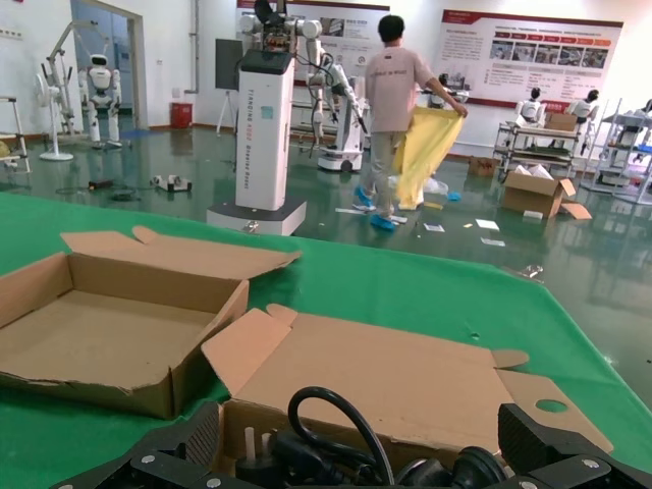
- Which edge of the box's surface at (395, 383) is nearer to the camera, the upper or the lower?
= lower
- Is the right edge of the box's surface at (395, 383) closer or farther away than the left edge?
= farther away
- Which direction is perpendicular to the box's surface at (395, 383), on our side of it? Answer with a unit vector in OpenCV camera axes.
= x=0.13, y=-0.98, z=-0.16
